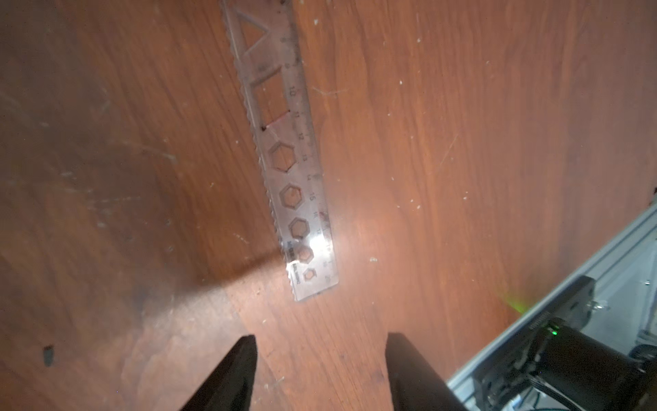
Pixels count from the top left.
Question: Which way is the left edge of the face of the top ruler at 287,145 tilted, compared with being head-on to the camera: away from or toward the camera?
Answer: Toward the camera

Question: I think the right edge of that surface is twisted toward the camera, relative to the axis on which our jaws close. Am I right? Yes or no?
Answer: No

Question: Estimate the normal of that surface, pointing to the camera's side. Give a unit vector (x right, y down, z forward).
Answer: x=0.39, y=0.22, z=-0.89

